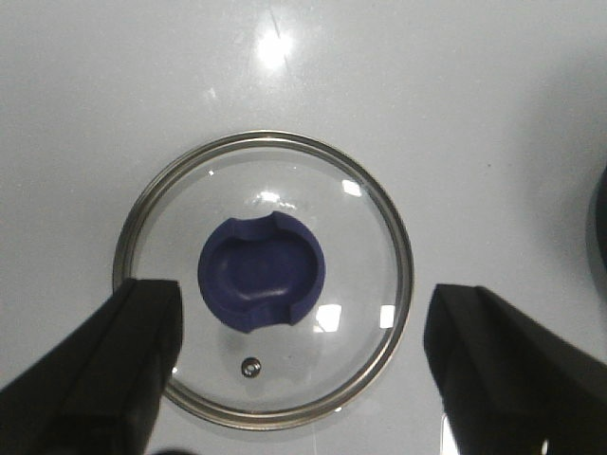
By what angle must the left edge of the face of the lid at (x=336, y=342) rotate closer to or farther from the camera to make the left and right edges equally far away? Turn it farther from the camera by 5 degrees.
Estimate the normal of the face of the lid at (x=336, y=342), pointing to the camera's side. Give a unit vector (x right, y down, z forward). [0.02, -0.12, -0.99]
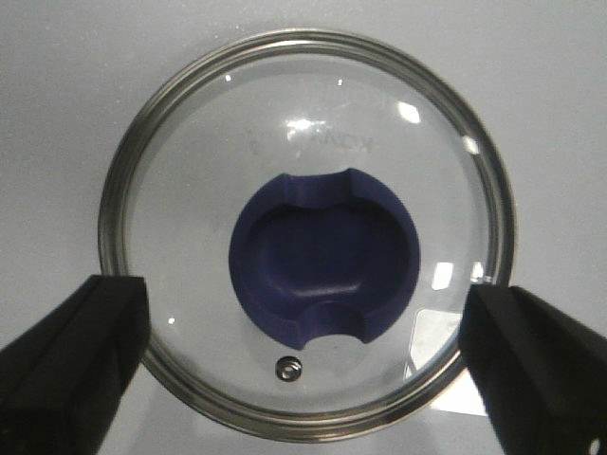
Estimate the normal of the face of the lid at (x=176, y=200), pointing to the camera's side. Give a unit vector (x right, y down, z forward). [0.04, 0.10, -0.99]
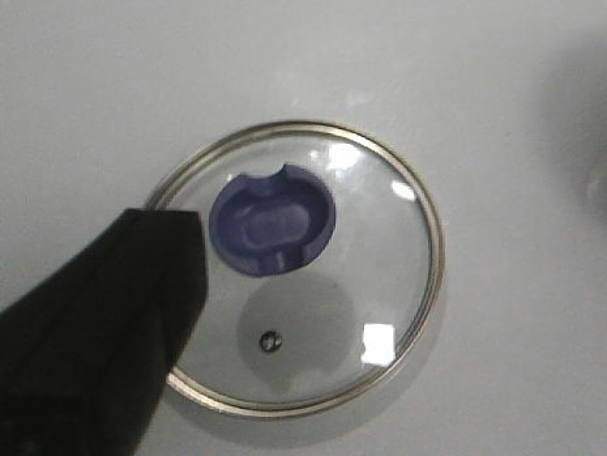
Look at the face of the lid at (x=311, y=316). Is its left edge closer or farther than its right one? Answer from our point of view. Farther.
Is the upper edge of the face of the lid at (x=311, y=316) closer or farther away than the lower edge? Farther away.
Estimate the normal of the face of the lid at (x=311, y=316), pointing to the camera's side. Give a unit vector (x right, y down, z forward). [-0.15, -0.37, -0.91]
